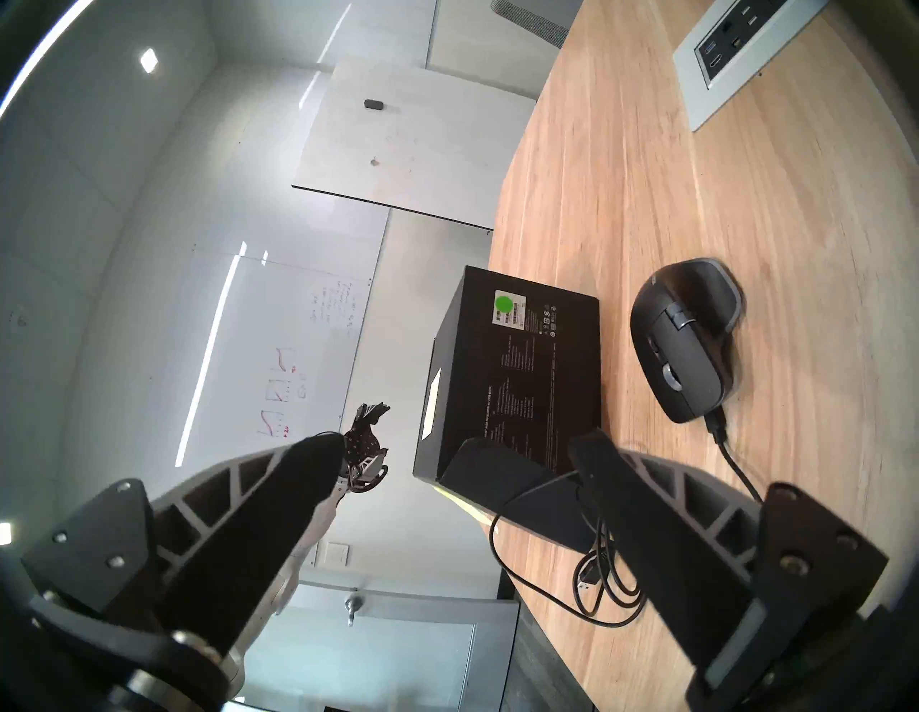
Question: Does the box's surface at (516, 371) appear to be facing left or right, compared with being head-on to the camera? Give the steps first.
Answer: Normal (right, down, forward): [0.22, -0.31, -0.93]
Result: Right

